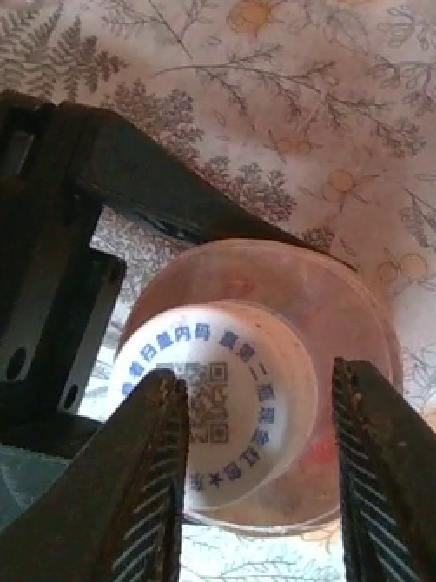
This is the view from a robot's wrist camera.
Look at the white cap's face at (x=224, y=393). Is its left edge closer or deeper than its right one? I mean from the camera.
deeper

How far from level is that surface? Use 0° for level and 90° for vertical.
4 degrees

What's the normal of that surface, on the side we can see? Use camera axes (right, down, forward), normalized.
x=-0.16, y=-0.03, z=-0.99

